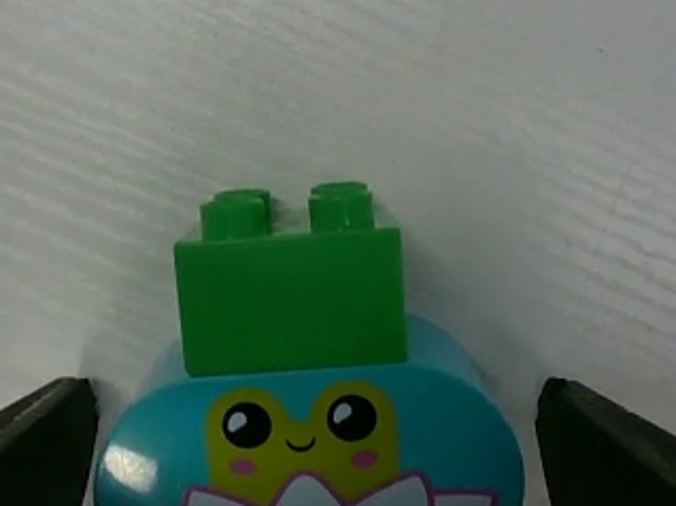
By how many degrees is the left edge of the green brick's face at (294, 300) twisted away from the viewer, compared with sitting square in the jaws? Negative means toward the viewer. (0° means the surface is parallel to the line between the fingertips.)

0

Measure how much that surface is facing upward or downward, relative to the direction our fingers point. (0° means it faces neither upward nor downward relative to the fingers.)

up by 40 degrees

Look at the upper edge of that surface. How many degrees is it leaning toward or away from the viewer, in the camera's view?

toward by 10 degrees

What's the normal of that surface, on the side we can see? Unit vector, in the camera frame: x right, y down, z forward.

x=0.01, y=0.12, z=-0.99

